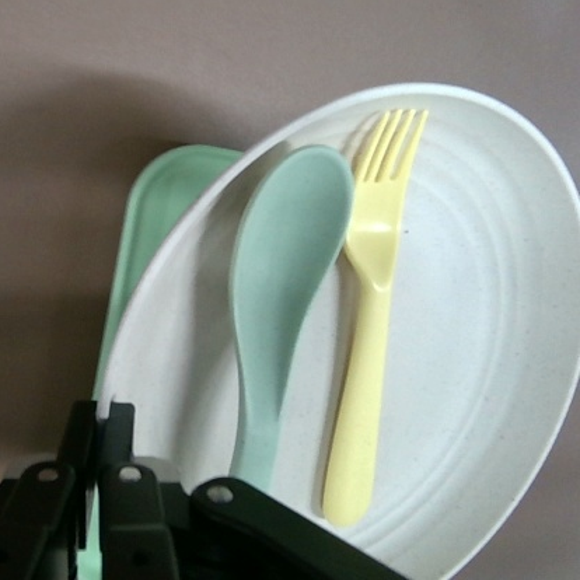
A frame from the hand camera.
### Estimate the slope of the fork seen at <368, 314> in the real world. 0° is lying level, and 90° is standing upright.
0°

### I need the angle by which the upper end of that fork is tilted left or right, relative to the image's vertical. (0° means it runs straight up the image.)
right by 5°

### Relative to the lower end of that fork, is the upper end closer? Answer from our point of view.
yes

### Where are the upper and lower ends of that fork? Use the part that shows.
<385, 109> and <349, 528>

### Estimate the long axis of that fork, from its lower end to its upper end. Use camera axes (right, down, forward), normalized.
x=0.04, y=-0.93, z=-0.37

